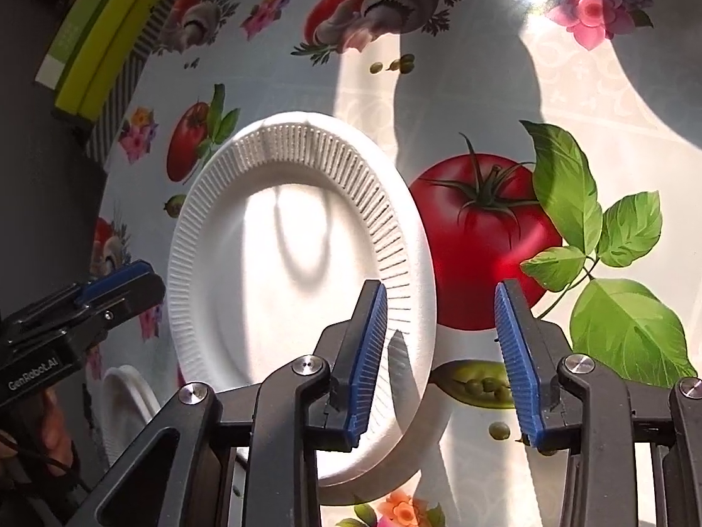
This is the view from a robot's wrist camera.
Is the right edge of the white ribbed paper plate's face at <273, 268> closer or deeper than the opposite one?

closer

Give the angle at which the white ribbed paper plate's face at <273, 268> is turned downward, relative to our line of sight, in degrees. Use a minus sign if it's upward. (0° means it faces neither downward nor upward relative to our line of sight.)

-2

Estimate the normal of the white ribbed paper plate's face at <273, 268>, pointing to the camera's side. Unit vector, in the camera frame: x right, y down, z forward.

[-0.56, -0.03, -0.83]

